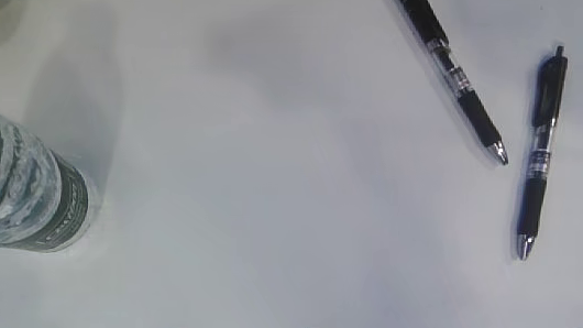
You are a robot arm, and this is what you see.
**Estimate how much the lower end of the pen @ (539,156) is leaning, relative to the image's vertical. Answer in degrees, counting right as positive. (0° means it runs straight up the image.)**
-9

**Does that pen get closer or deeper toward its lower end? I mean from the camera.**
Closer.

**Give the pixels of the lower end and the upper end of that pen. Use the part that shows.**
(523,259) and (557,46)

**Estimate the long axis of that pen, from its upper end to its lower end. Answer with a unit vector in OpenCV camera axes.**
[-0.19, 0.95, -0.23]

